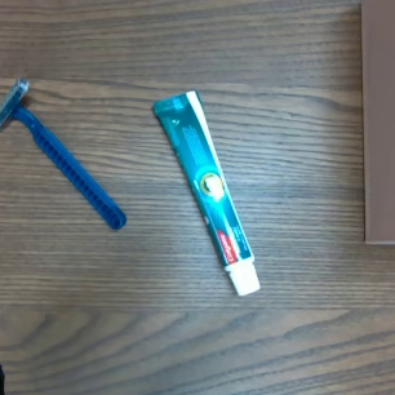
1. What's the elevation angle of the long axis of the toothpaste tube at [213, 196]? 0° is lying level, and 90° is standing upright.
3°.
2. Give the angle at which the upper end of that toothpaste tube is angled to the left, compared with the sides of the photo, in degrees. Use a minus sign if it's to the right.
21
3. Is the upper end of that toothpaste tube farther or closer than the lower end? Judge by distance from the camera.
Farther.
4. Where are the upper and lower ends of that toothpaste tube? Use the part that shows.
[174, 95] and [250, 293]
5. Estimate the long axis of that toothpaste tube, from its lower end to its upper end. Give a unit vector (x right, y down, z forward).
[-0.35, -0.92, 0.15]
